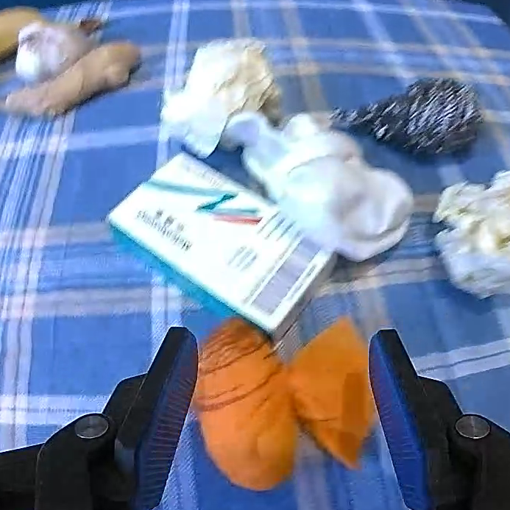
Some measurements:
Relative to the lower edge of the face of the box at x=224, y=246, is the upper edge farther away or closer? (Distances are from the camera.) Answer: farther away
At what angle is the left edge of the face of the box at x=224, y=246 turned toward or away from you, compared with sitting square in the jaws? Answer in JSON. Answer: {"direction": "toward", "degrees": 3}
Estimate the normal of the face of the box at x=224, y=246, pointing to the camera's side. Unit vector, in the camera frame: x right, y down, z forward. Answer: (0.01, -0.53, -0.85)
